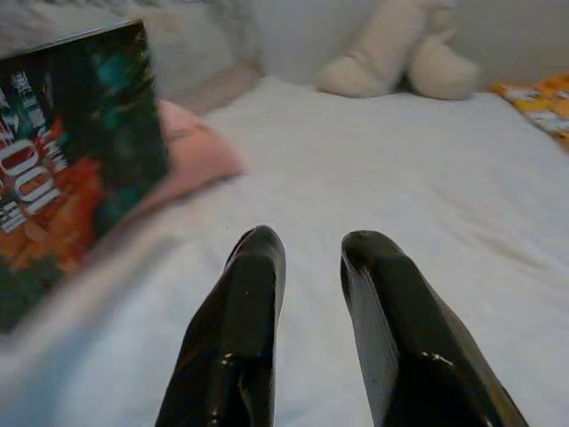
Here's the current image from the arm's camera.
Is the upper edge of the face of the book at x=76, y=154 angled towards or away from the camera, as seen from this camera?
towards

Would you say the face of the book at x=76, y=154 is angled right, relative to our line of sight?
yes

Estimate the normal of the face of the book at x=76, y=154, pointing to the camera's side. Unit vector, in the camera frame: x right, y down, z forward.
[0.94, 0.29, -0.21]

